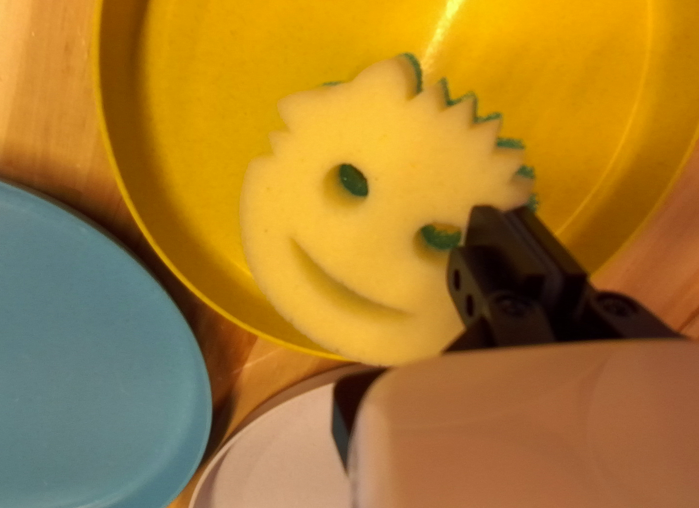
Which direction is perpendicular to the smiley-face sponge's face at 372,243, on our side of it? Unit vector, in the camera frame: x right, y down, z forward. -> [0.02, 0.38, -0.92]
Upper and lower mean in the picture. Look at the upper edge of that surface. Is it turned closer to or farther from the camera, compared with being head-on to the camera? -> Closer.
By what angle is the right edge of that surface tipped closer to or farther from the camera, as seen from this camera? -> 4° farther.
